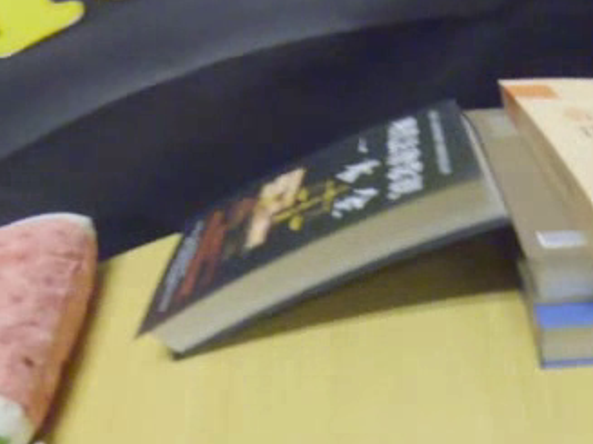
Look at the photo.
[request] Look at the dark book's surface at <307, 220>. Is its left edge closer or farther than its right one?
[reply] farther
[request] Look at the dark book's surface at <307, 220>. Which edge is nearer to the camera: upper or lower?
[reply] lower
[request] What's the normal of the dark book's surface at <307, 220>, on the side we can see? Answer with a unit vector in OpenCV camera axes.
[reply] [-0.61, -0.68, -0.40]
